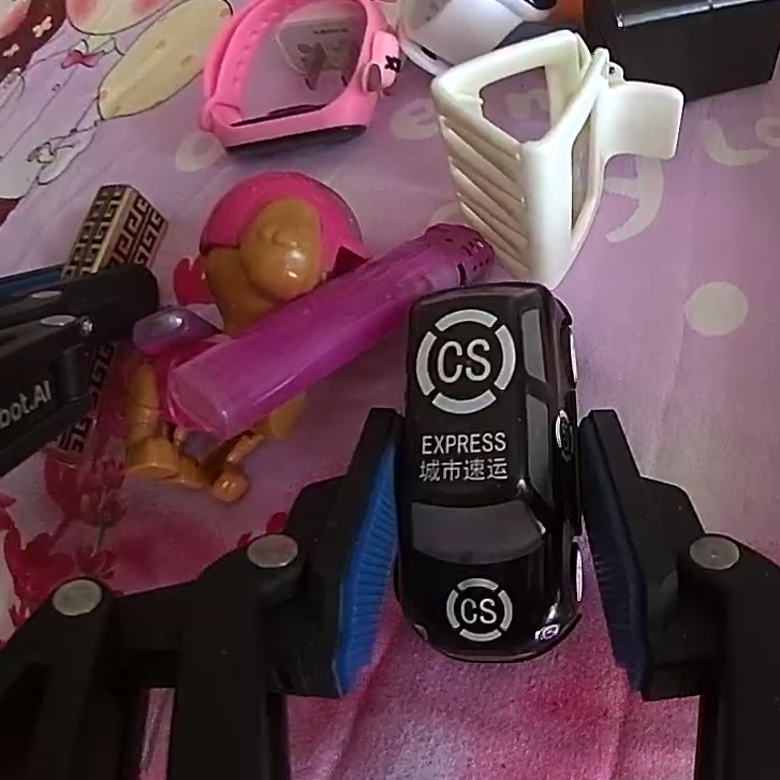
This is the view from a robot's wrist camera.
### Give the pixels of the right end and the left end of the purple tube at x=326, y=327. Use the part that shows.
x=480, y=229 and x=174, y=425

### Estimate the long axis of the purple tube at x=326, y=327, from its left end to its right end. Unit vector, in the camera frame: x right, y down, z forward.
[0.64, -0.51, 0.57]

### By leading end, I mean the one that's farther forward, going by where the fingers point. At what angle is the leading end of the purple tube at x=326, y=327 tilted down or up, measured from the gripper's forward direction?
12 degrees up

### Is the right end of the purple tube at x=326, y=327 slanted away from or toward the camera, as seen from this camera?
away

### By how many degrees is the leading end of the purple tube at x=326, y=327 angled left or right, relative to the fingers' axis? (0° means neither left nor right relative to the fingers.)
34 degrees right

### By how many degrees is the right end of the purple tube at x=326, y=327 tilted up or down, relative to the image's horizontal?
32 degrees up

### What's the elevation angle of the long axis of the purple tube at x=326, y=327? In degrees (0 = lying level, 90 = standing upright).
33 degrees

